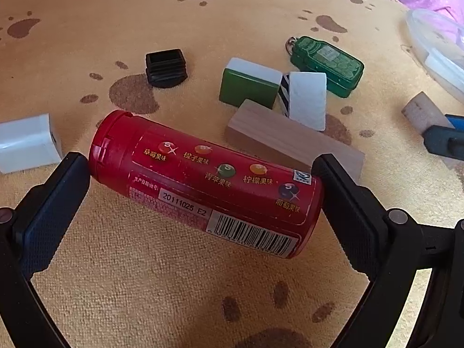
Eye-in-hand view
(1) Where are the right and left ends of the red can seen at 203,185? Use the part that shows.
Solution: 314,226 and 95,133
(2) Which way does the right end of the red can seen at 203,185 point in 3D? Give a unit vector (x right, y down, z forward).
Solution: [0.92, 0.38, -0.07]
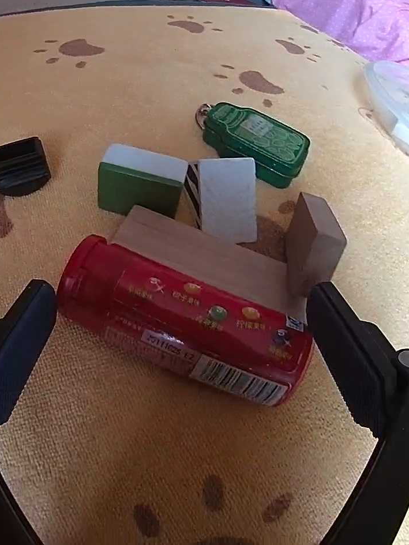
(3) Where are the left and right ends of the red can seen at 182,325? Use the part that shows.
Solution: 66,265 and 303,375
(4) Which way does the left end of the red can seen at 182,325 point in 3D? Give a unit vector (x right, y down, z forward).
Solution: [-0.91, -0.42, -0.01]
